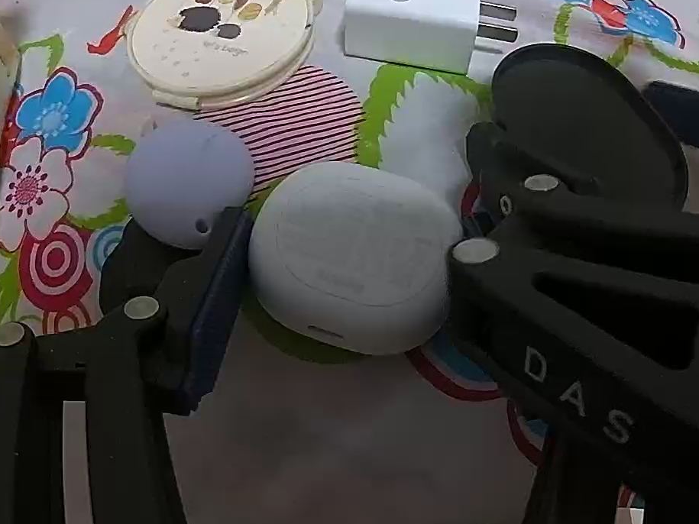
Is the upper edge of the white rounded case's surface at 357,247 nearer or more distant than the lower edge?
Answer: more distant
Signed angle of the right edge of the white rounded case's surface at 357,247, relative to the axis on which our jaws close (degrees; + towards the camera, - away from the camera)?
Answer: 1
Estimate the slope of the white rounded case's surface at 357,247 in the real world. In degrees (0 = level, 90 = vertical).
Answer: 1 deg
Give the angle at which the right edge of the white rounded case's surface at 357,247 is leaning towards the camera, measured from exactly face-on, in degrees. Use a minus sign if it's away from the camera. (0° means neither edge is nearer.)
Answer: 0
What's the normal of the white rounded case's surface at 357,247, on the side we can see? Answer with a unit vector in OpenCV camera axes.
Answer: [-0.01, -0.32, -0.95]
